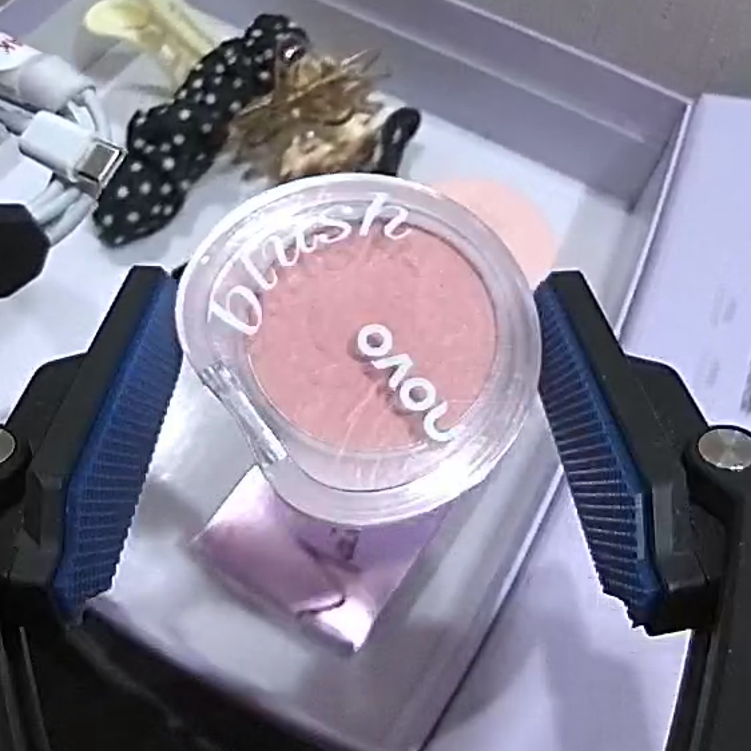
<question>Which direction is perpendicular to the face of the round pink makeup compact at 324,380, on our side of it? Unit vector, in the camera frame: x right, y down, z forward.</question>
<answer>x=-0.02, y=-0.26, z=-0.97</answer>
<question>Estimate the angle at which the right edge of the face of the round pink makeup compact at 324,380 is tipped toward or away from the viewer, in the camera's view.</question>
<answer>Toward by 5 degrees</answer>
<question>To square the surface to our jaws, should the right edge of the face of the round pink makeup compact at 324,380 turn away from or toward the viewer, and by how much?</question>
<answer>Turn it away from the viewer by 2 degrees</answer>
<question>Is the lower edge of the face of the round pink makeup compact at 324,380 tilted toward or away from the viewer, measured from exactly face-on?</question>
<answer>Toward</answer>
